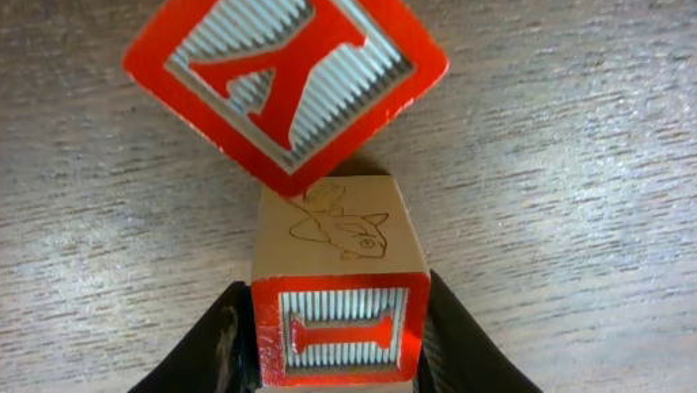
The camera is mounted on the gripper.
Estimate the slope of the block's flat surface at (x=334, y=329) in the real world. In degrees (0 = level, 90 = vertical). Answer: 6°
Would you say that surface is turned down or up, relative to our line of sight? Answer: down
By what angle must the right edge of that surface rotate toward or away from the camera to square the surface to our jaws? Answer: turn it 2° toward the camera
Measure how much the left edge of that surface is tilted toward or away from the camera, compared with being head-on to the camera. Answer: 4° toward
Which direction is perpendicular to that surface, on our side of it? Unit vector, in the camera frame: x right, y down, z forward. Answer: (0.08, 0.50, -0.86)
